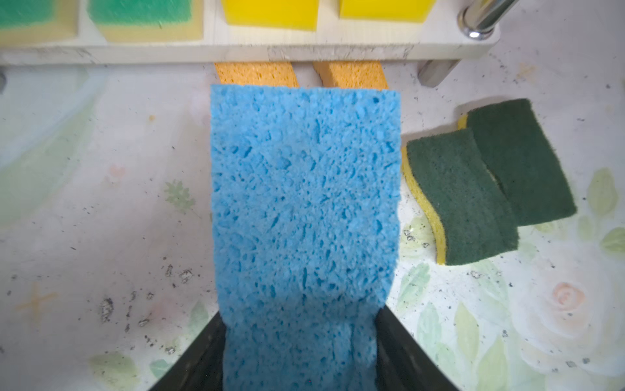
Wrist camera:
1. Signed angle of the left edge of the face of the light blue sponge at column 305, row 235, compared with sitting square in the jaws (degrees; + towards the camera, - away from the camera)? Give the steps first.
Normal (right, down, forward): (0.12, -0.05, -0.99)
Line between the fingertips: (1.00, 0.00, 0.05)
Result: 4
